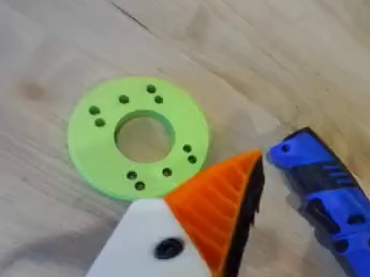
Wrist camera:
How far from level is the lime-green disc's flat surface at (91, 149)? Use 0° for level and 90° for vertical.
1°.

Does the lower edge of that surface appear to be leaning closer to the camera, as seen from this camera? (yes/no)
Yes.

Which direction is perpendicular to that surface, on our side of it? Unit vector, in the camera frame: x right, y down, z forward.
(0.16, -0.20, -0.97)

